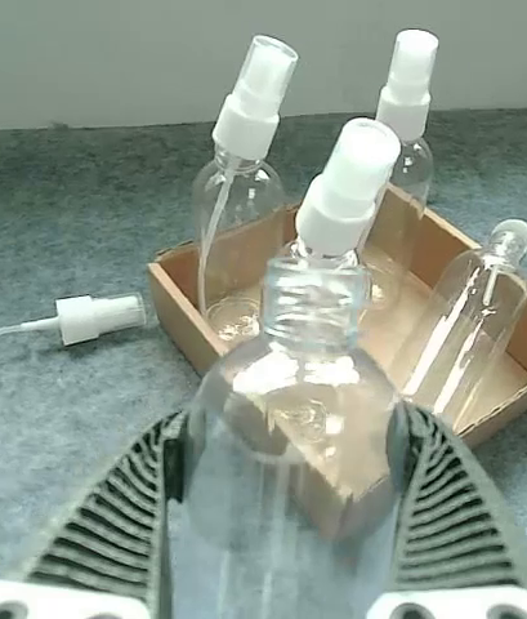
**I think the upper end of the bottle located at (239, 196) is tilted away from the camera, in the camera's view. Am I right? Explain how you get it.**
Ends: upper (263, 35); lower (217, 341)
Axis, lower to upper (right, down, forward): [0.16, -0.74, -0.66]
Result: no

